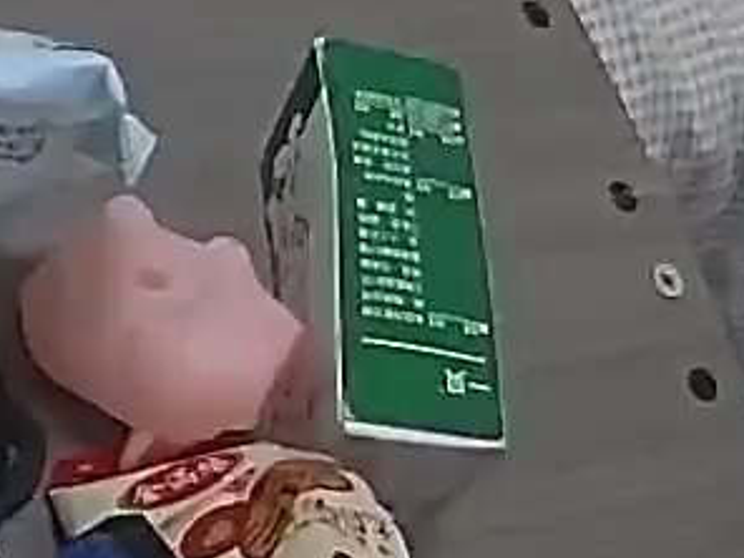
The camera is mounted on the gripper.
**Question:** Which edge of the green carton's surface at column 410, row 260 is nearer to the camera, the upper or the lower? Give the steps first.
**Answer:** Normal (right, down, forward): x=0.39, y=-0.54, z=-0.74
Result: Lower

